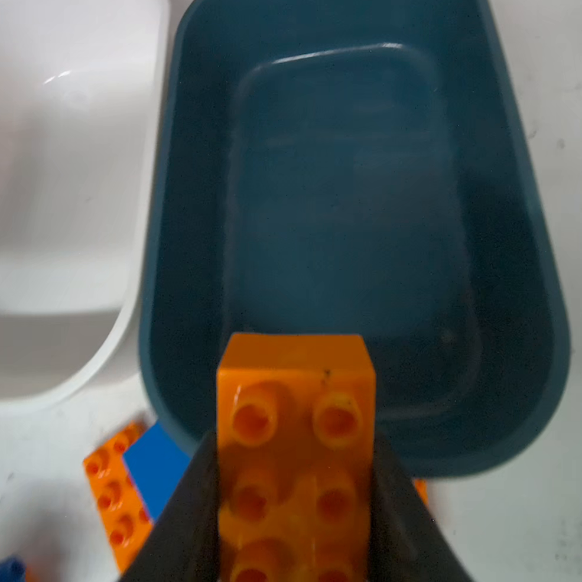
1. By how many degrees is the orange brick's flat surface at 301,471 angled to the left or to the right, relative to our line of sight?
0°.
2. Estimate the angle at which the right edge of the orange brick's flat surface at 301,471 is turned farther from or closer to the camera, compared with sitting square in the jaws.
Closer by 2°.
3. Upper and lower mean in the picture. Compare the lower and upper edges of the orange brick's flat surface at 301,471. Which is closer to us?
Upper.
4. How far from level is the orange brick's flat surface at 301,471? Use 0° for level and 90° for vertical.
19°.
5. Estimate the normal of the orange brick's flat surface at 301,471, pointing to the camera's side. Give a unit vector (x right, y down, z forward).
x=-0.03, y=0.08, z=-1.00
